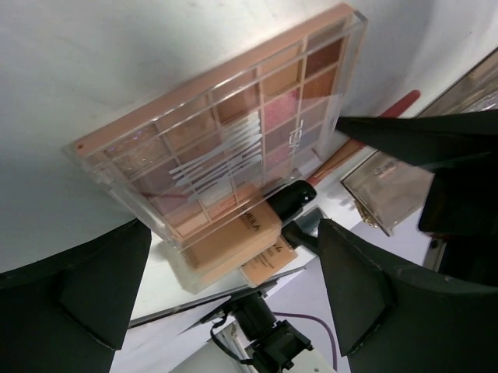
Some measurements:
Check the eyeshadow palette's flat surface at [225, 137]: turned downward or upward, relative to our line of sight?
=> downward
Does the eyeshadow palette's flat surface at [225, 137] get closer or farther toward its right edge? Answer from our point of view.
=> farther
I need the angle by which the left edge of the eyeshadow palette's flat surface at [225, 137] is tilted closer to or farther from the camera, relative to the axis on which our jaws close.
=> 34° closer to the camera
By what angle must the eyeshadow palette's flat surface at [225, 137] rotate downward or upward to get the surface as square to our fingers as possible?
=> turn it 8° upward
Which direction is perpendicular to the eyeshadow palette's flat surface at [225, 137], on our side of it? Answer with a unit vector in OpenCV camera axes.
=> (0.56, 0.71, -0.44)
